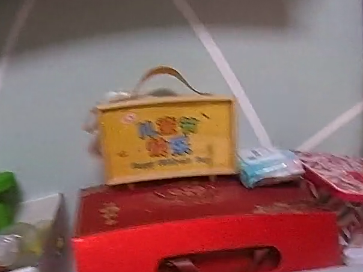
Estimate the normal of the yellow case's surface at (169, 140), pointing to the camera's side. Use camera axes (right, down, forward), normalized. [0.14, 0.11, -0.98]
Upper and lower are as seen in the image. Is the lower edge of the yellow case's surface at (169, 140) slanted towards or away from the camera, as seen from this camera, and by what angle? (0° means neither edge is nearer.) 7° away from the camera
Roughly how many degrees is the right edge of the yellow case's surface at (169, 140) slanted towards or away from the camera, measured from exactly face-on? 7° away from the camera
